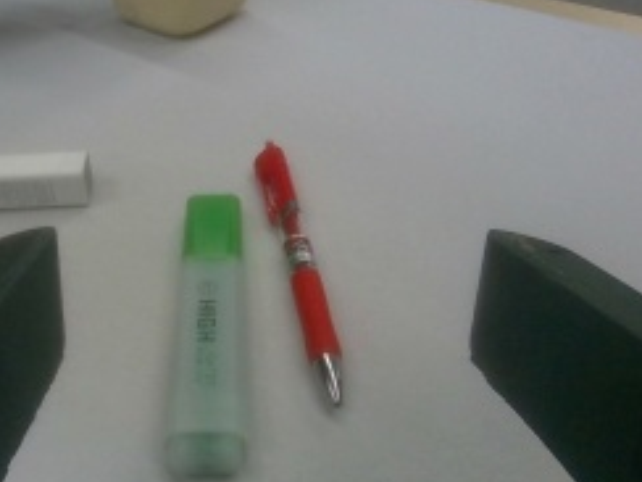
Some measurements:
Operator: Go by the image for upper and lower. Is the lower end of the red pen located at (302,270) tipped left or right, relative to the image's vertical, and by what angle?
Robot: right by 16 degrees
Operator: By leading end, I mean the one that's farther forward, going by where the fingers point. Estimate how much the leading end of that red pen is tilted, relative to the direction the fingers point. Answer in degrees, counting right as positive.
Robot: -5
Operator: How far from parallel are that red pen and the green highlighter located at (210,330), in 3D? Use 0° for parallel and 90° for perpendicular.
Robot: 6 degrees
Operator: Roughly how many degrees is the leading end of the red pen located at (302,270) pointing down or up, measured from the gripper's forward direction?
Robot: up by 21 degrees
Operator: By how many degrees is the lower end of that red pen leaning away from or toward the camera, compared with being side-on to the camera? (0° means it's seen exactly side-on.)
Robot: toward the camera by 47 degrees
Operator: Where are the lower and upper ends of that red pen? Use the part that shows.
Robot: (340,403) and (265,143)
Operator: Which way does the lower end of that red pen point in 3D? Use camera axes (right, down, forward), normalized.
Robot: (0.22, 0.66, -0.72)
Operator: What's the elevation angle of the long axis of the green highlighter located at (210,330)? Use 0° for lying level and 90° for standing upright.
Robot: 1 degree
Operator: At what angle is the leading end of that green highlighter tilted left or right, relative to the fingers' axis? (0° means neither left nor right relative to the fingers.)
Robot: right by 1 degree
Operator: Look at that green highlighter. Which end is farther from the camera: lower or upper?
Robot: the upper end
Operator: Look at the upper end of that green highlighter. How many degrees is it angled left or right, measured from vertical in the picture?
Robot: right by 1 degree
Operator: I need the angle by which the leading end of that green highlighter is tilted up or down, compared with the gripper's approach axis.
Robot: up by 22 degrees
